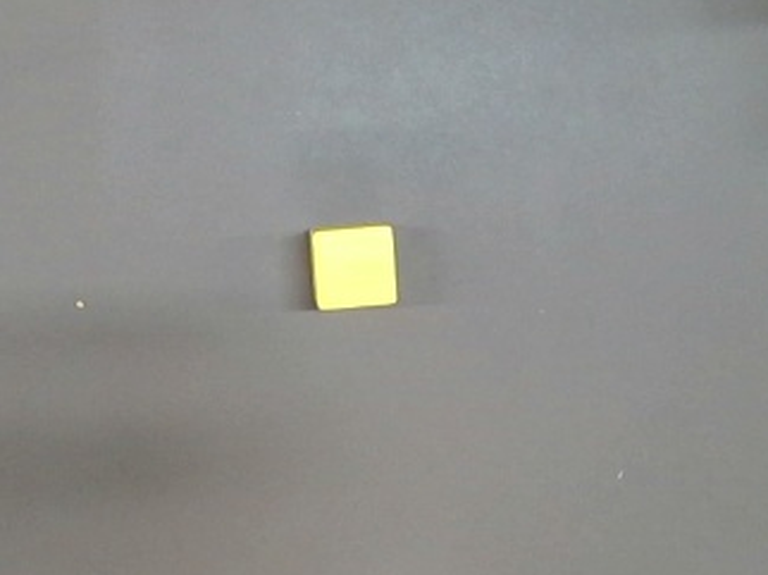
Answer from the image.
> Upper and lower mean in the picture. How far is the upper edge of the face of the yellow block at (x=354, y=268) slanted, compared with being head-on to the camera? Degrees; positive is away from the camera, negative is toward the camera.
-5
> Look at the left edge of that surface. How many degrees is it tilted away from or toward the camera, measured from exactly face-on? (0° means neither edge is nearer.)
Toward the camera by 5 degrees
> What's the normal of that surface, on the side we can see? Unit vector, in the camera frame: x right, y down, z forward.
x=0.11, y=0.11, z=-0.99
